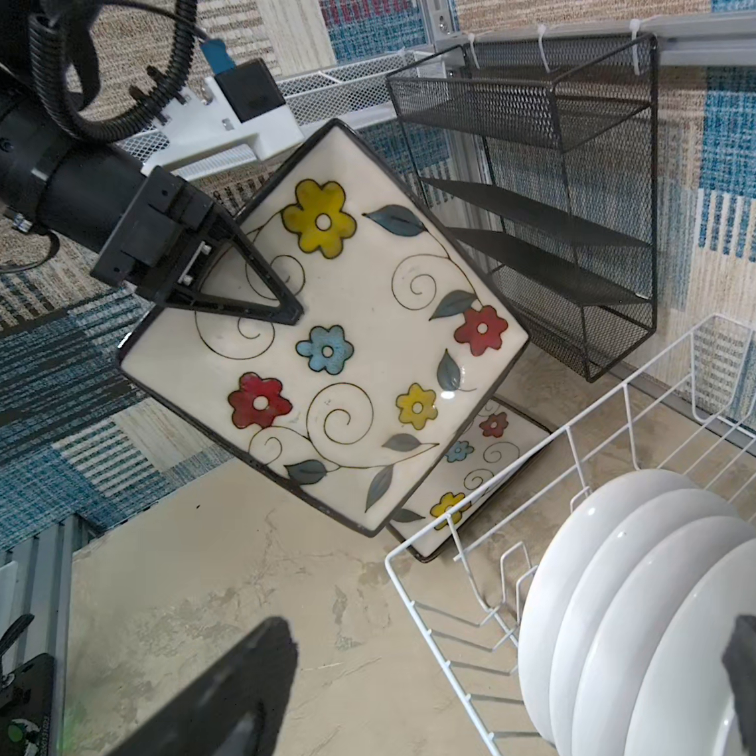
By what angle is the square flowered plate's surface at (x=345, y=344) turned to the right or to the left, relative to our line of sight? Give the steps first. Normal (right, down, forward): x=0.17, y=0.17, z=-0.97
Result: to the right by 6°
